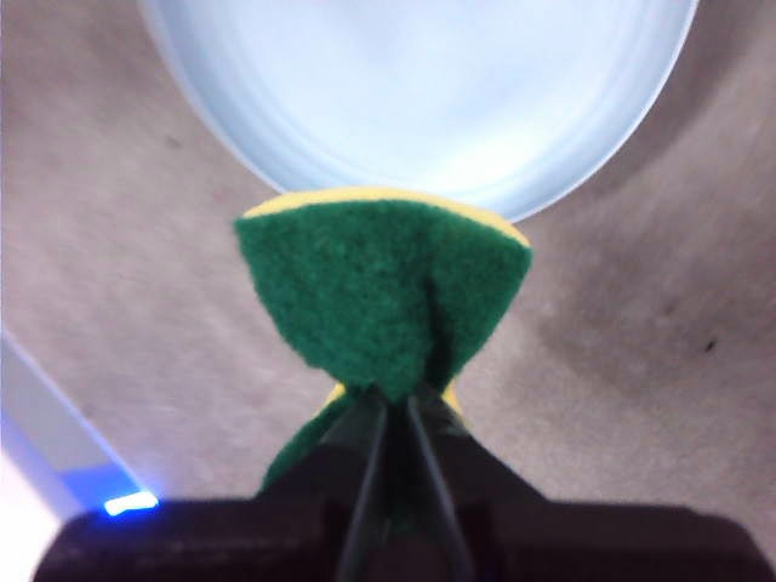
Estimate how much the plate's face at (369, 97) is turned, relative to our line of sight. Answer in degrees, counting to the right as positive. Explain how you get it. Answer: Normal (right, down, forward): (-0.21, -0.05, -0.98)
Result: -15
